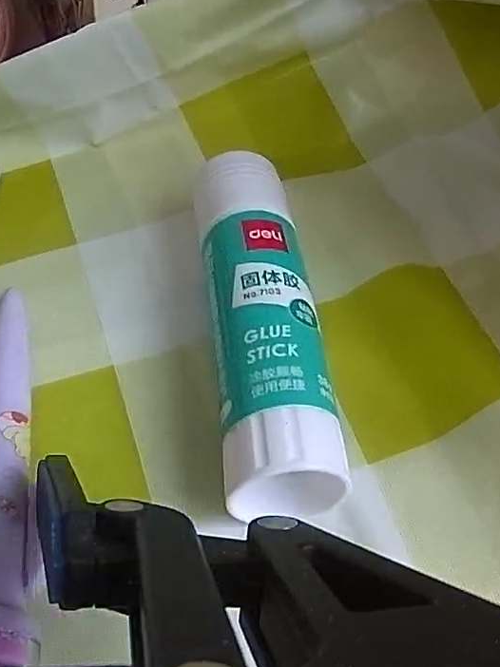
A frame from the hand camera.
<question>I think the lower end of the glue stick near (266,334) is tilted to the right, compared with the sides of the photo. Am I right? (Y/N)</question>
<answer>Y</answer>
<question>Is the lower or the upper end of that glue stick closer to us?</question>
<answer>Lower.</answer>
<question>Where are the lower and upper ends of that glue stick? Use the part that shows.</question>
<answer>(289,518) and (232,151)</answer>
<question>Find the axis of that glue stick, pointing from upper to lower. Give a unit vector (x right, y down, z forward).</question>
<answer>[0.11, 0.77, -0.63]</answer>
